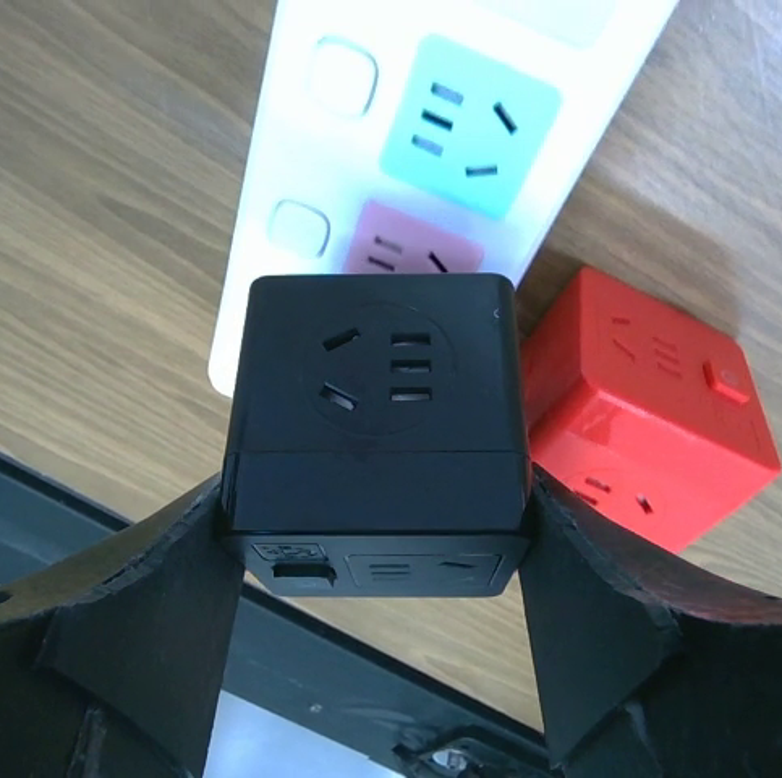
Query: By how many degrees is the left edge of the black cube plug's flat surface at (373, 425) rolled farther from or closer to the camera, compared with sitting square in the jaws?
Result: 0 deg
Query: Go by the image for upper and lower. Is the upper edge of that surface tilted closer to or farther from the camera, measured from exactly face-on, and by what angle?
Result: 21 deg farther from the camera
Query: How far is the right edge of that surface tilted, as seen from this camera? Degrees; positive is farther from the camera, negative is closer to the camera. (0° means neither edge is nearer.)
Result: -4
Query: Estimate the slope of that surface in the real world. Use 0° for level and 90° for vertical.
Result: 65 deg
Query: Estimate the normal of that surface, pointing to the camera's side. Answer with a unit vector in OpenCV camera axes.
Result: (-0.04, -0.41, -0.91)
